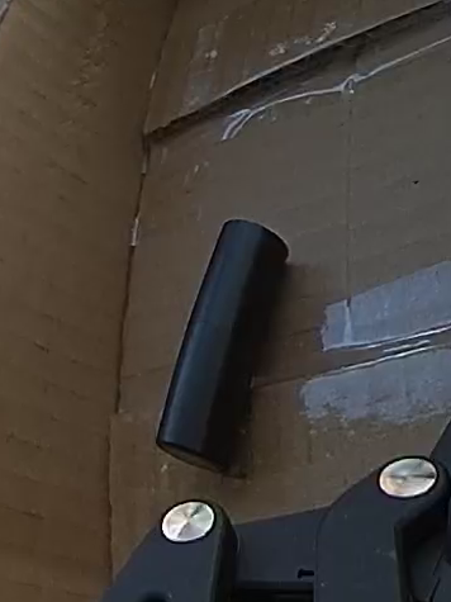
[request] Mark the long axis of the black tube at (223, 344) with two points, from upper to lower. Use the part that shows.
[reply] (258, 223) and (197, 466)
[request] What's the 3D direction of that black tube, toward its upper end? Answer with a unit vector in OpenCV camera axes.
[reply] (0.31, -0.91, 0.26)
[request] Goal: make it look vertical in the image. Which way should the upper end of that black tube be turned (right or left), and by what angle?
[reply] Turn it 14° left.
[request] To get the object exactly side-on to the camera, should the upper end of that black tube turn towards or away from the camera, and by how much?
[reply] Turn it 13° towards the camera.
